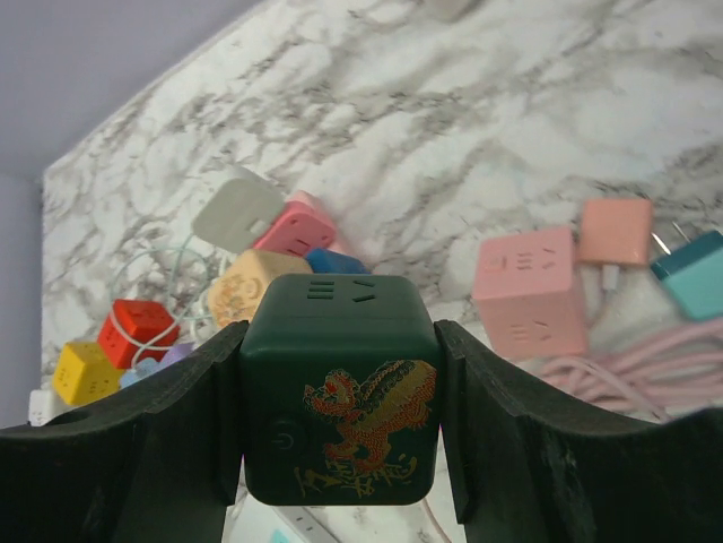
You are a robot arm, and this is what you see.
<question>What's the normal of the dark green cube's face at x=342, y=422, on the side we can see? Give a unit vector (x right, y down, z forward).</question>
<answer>[0.03, 0.27, -0.96]</answer>
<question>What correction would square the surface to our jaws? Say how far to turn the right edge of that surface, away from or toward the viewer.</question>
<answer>turn it 2 degrees toward the viewer</answer>
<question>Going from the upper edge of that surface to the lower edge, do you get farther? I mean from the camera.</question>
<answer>yes</answer>
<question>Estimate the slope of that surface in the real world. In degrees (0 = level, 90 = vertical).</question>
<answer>40 degrees</answer>
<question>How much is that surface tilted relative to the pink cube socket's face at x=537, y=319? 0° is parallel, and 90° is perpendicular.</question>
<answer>34 degrees</answer>
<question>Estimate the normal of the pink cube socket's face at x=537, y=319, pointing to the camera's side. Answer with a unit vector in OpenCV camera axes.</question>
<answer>[-0.30, 0.66, -0.68]</answer>
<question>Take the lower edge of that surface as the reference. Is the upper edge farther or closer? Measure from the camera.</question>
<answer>closer</answer>
